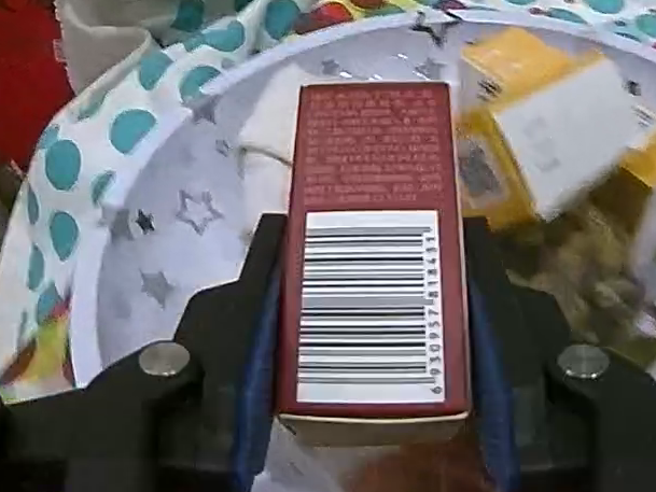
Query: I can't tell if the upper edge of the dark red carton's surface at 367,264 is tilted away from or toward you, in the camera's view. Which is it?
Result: Away.
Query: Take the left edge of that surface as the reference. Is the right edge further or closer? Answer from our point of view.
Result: Closer.
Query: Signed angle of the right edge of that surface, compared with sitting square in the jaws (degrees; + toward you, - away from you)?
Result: 9
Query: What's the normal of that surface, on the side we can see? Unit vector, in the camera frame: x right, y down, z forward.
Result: x=-0.19, y=-0.46, z=-0.87
